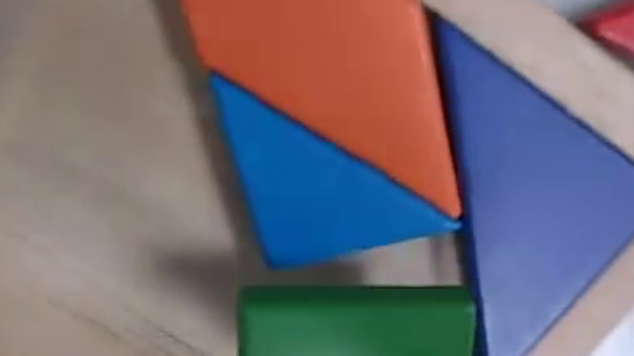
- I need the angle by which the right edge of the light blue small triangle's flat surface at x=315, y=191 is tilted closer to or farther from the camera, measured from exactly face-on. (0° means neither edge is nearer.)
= Closer by 4°.
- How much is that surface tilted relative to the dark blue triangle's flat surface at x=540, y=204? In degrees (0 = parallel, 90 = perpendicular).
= 1°.
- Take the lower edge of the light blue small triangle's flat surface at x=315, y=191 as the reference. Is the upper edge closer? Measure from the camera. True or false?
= True.
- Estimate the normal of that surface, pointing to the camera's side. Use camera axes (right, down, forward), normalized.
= (-0.06, 0.27, -0.96)
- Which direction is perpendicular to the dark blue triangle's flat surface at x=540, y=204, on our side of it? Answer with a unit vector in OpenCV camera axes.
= (-0.06, 0.26, -0.96)
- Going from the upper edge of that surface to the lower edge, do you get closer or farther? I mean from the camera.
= Farther.
